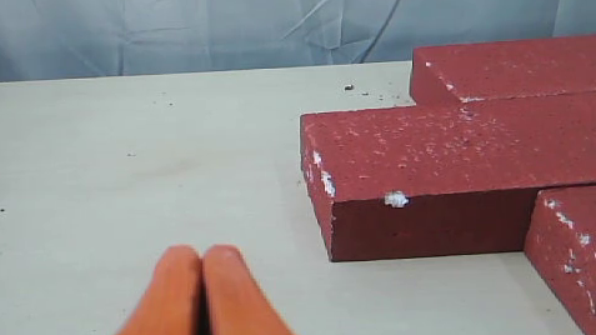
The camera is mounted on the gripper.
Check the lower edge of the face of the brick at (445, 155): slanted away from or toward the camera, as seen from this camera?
Toward

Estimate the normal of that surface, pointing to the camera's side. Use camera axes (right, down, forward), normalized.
(0.01, -0.84, -0.54)

